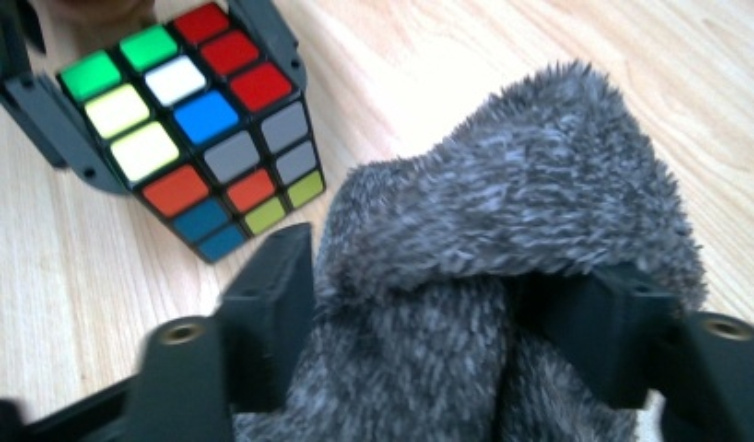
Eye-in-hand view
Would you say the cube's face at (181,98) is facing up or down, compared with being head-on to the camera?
up

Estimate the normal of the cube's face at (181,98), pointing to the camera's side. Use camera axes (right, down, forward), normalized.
(0.09, -0.33, -0.94)

